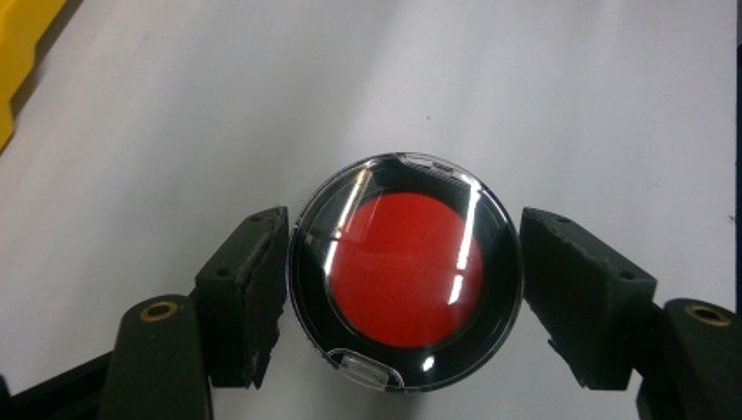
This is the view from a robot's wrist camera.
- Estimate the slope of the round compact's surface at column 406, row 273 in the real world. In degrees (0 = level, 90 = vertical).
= 3 deg.
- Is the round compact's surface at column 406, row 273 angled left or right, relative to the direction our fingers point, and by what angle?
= 0 deg.
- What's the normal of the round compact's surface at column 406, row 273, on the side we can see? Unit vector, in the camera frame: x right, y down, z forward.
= x=0.00, y=-0.24, z=-0.97
